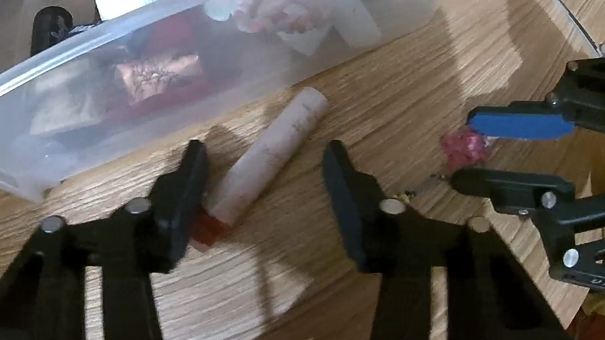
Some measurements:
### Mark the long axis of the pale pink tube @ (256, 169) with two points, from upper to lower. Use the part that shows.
(319, 91) and (191, 244)

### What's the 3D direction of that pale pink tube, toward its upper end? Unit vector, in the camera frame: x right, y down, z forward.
[0.54, -0.76, 0.35]

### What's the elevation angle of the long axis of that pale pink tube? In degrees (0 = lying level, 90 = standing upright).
3 degrees

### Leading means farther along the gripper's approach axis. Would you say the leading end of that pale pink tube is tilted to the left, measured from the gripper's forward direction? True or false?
false

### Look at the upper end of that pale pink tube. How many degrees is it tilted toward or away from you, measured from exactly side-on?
17 degrees away

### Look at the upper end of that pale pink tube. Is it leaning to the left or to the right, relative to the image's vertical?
right

